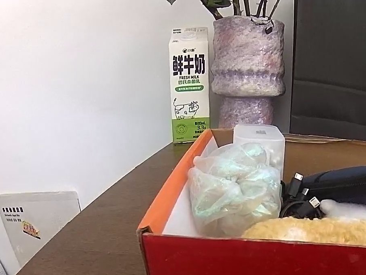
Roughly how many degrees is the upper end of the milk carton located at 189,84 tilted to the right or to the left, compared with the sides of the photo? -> 2° left
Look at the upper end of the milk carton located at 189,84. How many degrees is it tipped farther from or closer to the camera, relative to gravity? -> 2° farther
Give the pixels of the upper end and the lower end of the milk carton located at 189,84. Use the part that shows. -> 188,27 and 192,142
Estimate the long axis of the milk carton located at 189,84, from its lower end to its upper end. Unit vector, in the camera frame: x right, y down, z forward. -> [-0.07, -0.98, -0.17]
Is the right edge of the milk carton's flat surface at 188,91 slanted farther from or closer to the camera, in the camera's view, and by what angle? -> 4° closer
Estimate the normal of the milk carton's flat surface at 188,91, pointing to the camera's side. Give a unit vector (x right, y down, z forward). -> [-0.08, 0.18, -0.98]
